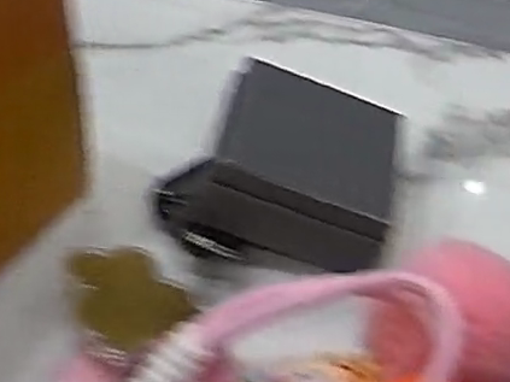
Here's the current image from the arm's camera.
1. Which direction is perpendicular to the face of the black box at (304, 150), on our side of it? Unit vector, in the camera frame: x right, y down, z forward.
[0.32, -0.66, -0.68]
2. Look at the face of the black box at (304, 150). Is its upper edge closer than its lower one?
no
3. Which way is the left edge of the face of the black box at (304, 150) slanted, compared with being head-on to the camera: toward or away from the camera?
toward the camera
